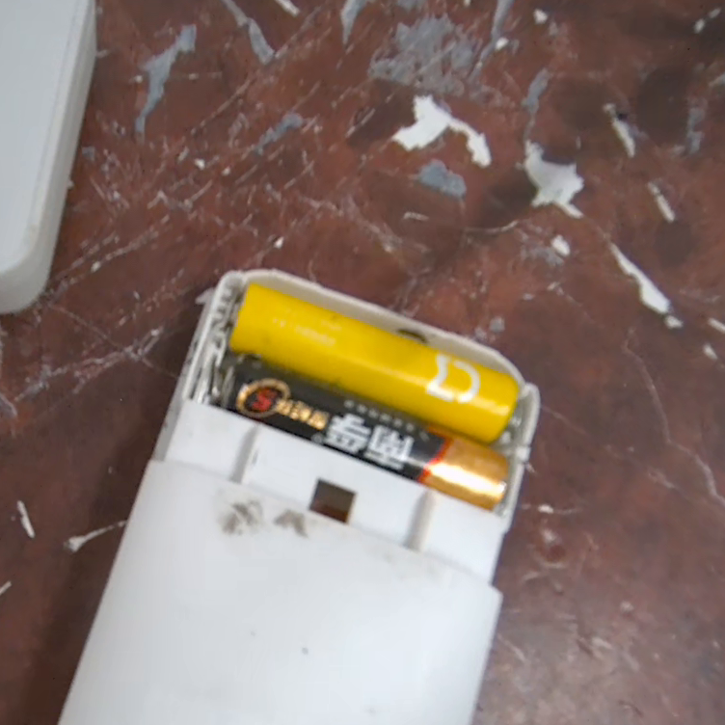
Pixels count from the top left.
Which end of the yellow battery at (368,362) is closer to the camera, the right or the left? Left.
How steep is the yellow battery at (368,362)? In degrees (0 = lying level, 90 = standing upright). 0 degrees.
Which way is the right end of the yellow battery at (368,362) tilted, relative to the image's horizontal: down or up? Down.
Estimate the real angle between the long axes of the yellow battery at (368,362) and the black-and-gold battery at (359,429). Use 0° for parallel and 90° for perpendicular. 1 degree.
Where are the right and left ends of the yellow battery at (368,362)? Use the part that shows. (509,418) and (239,311)
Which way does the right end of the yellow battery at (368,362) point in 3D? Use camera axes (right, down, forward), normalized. [0.91, 0.37, 0.18]
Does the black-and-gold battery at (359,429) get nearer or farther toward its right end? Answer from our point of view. Farther.
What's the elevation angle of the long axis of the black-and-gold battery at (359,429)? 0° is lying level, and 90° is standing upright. 1 degree.
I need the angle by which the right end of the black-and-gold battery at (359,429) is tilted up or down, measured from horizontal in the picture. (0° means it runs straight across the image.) 22 degrees down.
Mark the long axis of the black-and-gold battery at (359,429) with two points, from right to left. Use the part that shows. (508,489) and (225,376)
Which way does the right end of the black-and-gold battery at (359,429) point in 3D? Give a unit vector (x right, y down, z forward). [0.91, 0.37, 0.16]
